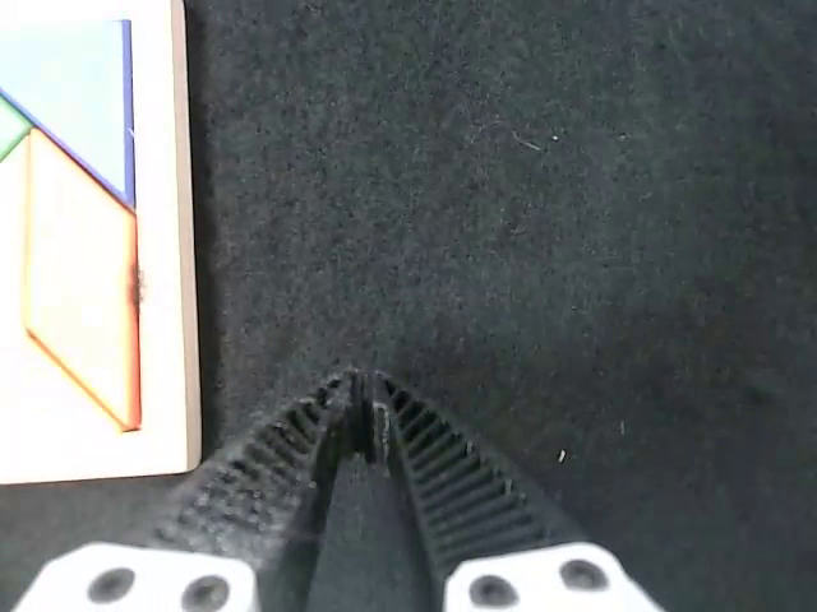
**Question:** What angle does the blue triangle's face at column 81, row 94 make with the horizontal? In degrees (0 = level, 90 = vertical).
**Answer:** 1°.

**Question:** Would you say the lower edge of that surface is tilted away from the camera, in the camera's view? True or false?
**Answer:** False.

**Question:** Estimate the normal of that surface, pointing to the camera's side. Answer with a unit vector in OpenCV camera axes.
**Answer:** (-0.07, -0.07, -1.00)

